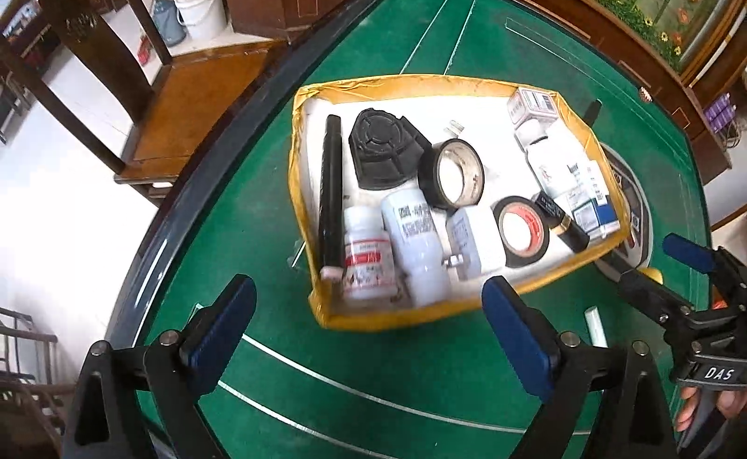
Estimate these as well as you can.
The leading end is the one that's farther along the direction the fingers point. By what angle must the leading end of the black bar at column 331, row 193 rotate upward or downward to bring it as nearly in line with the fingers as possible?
Turn it 43° down
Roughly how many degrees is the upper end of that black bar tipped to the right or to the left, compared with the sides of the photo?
1° right
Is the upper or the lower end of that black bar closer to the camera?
Lower
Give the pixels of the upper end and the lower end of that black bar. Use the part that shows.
column 334, row 114 and column 331, row 273
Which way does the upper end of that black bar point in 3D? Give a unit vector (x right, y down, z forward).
[-0.06, -0.90, 0.42]
